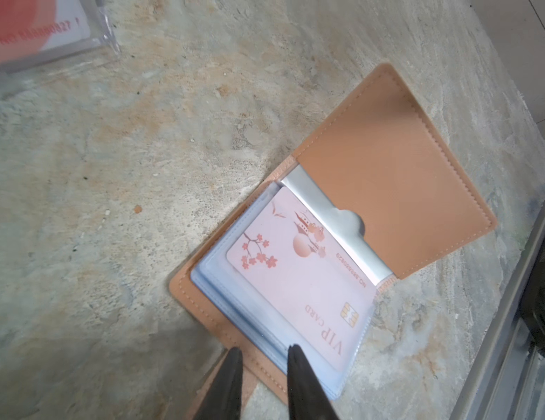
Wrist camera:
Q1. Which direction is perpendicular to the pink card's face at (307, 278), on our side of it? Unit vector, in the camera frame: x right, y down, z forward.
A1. x=0.50, y=-0.36, z=-0.78

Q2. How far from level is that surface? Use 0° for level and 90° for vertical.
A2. 7°

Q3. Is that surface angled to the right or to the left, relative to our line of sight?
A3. to the right

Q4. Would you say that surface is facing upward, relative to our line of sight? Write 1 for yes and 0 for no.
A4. 1

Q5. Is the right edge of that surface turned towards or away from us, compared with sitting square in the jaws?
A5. away from us

